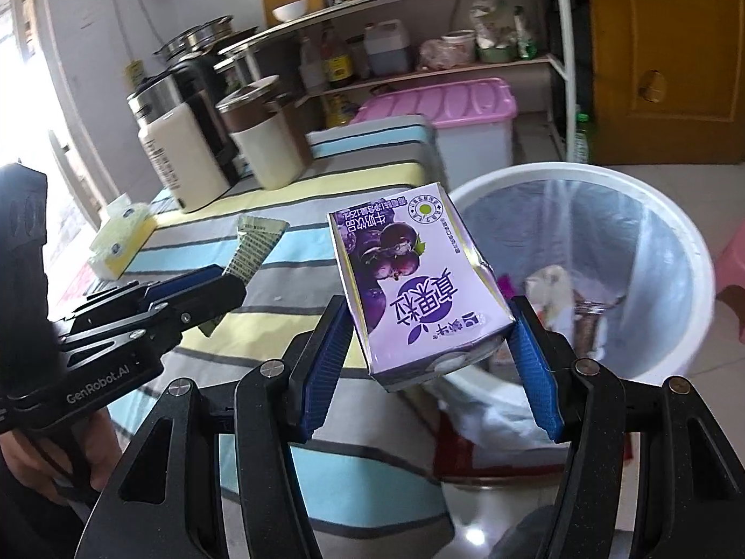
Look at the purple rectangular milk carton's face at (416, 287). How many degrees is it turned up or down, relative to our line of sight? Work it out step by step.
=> Normal (right, down, forward): [-0.16, -0.46, -0.88]
Result: 26° up
